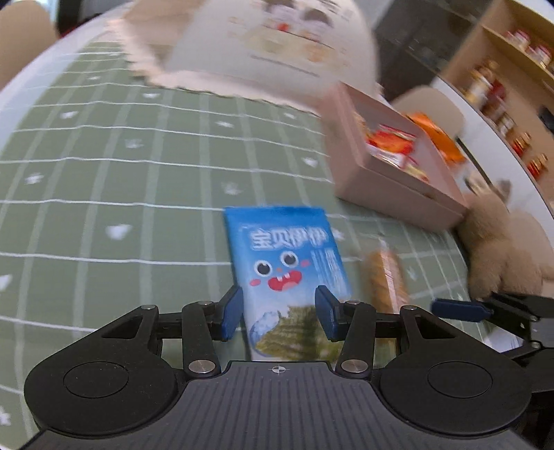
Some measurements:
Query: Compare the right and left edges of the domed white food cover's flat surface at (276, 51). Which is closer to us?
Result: left
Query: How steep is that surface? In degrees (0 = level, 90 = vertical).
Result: 56 deg
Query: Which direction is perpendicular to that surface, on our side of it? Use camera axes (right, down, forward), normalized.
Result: (0.33, 0.38, -0.86)
